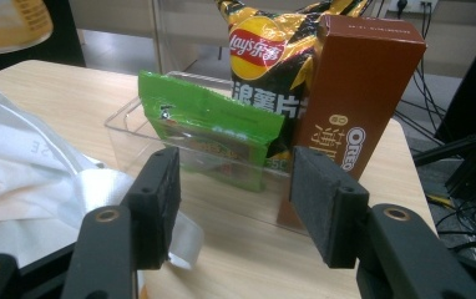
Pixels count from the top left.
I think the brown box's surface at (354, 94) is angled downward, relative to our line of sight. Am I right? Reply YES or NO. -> YES
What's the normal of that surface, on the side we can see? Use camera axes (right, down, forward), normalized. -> [-0.19, 0.61, -0.77]
